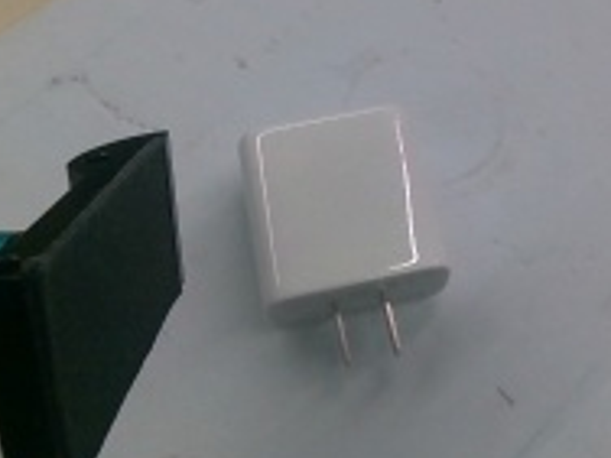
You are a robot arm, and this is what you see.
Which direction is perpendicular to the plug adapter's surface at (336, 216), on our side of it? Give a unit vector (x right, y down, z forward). [-0.07, -0.37, -0.92]
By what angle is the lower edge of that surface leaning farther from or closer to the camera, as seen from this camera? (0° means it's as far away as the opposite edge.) 23 degrees closer to the camera
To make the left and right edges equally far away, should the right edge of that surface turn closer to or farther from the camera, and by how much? turn it 2 degrees farther from the camera
